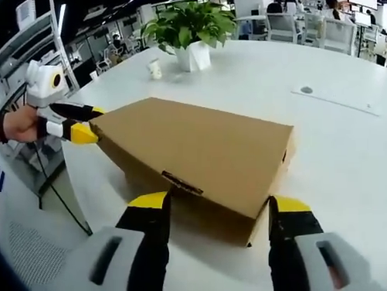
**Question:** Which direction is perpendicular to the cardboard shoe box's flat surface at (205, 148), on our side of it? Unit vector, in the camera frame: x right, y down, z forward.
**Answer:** [-0.09, -0.83, -0.56]

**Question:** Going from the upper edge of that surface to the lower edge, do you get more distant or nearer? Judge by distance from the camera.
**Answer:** Nearer.

